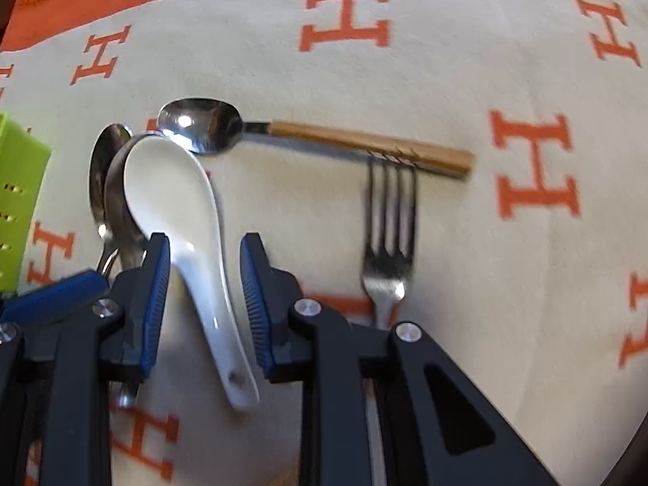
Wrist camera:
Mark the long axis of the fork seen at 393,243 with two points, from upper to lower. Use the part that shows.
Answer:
402,157 and 375,328
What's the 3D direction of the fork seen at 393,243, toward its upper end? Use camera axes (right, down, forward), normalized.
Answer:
x=0.17, y=-0.98, z=0.07
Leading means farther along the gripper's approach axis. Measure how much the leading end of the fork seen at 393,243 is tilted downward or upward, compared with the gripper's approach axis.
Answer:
60° up
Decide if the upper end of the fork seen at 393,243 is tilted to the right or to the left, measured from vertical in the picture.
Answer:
right
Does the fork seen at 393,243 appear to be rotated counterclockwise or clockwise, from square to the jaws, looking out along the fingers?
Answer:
CW
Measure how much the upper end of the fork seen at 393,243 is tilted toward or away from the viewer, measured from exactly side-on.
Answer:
6° away
